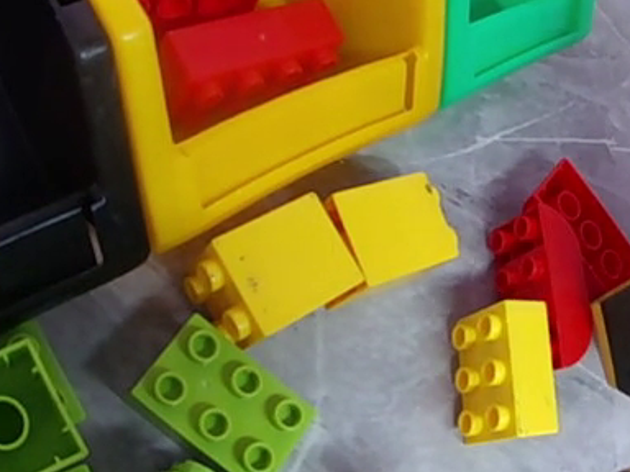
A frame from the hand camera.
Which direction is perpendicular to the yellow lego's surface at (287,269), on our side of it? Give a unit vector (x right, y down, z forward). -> (0.41, -0.30, -0.86)
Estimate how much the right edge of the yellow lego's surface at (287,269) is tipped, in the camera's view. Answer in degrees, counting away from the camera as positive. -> 23
